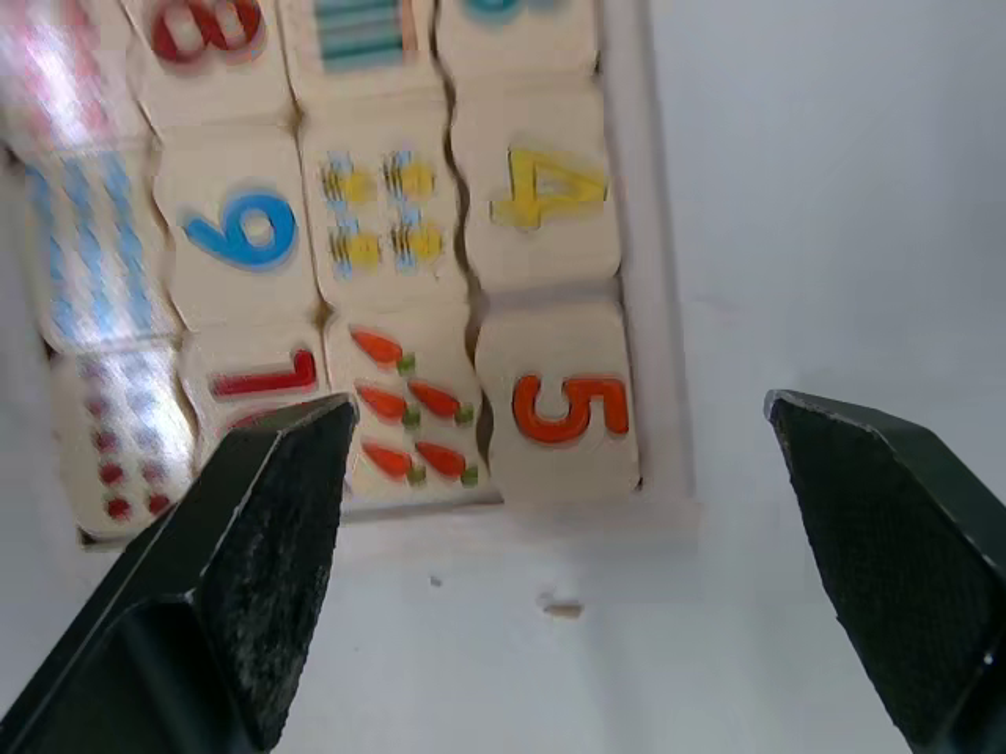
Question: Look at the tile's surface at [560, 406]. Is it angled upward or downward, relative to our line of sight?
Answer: Down.

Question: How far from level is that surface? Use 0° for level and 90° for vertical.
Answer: 1°.

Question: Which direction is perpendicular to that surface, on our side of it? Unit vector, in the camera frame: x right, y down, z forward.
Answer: [0.01, 0.17, -0.98]

